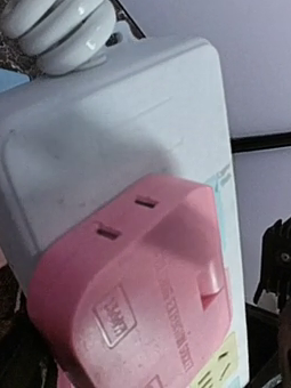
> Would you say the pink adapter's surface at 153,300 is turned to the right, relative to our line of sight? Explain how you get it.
Normal (right, down, forward): x=0.73, y=0.21, z=-0.65
Result: yes
